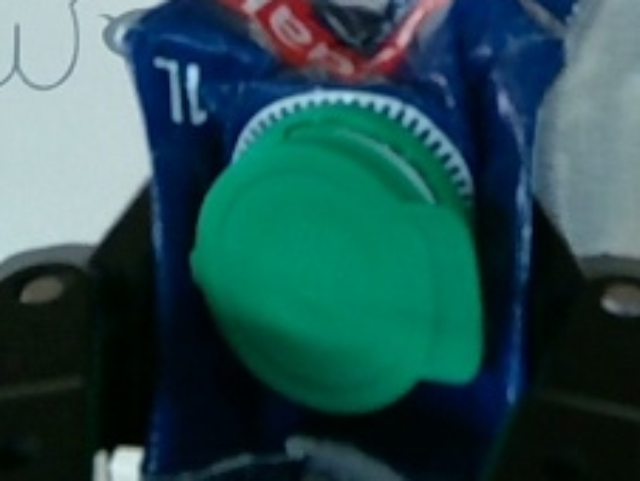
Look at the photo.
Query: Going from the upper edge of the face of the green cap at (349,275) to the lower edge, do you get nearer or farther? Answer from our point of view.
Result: farther
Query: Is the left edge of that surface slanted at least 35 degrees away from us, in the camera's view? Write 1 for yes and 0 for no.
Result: 0
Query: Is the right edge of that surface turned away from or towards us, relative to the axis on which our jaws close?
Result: towards
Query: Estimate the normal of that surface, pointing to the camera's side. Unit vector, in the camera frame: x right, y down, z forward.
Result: (-0.30, 0.37, -0.88)
